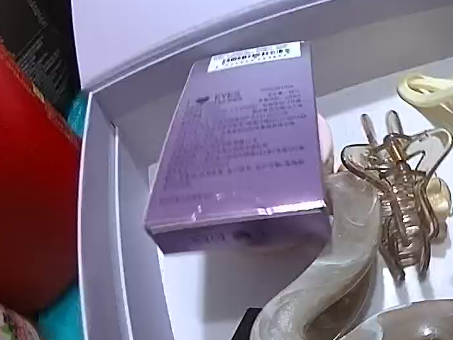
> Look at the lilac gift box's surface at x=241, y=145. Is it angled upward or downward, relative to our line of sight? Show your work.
Normal (right, down, forward): x=-0.26, y=-0.69, z=-0.68
Result: Up.
